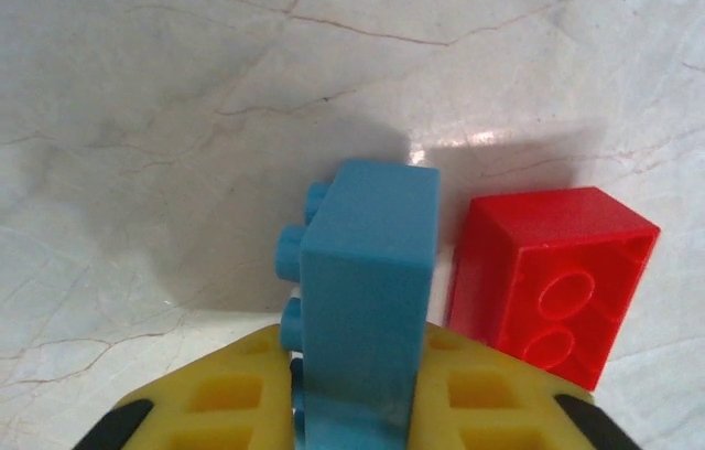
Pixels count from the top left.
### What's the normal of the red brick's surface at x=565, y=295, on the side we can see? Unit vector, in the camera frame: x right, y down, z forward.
(0.18, 0.52, -0.84)

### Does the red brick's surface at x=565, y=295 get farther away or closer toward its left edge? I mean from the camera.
Closer

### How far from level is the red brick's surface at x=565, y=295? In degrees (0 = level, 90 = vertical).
3°

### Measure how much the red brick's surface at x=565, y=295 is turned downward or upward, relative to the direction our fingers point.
1° down

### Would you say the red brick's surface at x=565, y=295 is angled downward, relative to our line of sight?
Yes

